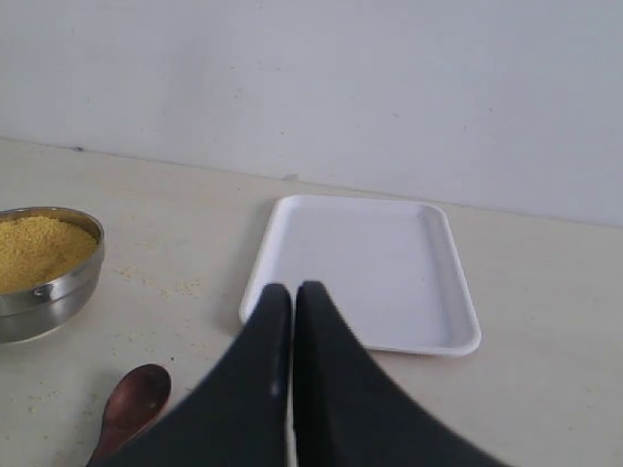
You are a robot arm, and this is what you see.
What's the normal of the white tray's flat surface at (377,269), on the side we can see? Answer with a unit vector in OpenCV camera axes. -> x=0.03, y=-0.87, z=-0.49
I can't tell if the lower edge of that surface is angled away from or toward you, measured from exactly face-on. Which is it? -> Toward.
